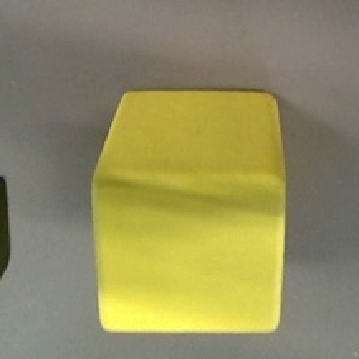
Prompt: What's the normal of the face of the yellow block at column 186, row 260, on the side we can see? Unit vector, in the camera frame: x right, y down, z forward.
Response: [-0.09, 0.55, -0.83]

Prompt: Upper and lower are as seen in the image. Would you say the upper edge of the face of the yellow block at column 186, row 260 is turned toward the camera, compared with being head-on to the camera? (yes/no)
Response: yes

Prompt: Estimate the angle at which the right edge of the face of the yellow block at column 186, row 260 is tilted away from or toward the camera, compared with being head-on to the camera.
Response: 6 deg toward the camera

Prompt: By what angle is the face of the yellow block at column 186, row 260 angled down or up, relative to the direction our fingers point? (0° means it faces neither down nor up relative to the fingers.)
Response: 8 deg down

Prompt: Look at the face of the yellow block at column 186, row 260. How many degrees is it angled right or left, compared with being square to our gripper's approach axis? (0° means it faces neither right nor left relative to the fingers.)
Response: 1 deg left

